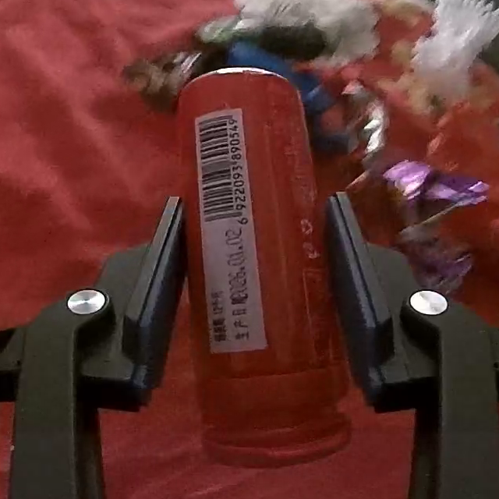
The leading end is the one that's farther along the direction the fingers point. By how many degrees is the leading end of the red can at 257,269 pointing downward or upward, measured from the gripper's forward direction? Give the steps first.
Ends: upper 236,67; lower 279,467
Axis, lower to upper (right, down, forward): (-0.10, -0.98, 0.17)
Fingers: (-0.01, -0.55, 0.84)
Result: upward by 47 deg

